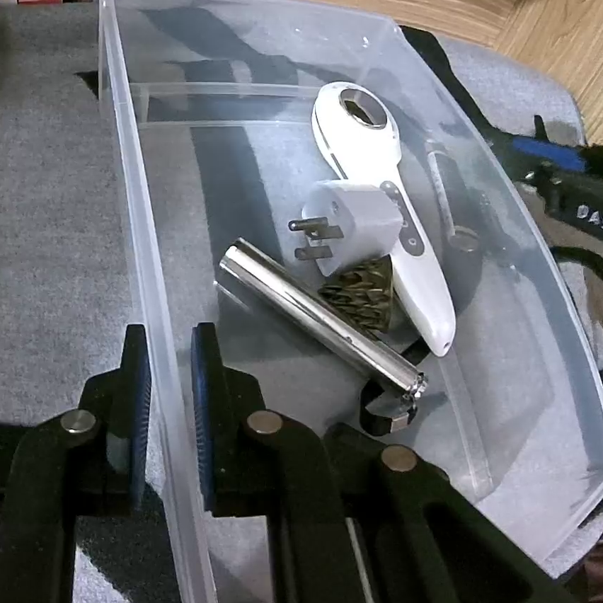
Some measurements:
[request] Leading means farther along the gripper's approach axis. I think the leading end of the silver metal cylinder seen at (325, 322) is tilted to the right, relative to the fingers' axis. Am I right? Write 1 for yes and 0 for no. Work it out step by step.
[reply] Ends: left (227, 249); right (421, 394)
Axis, right to left (right, down, forward): [-0.80, -0.59, -0.05]
Fingers: [-0.28, -0.42, 0.86]
Result: 0
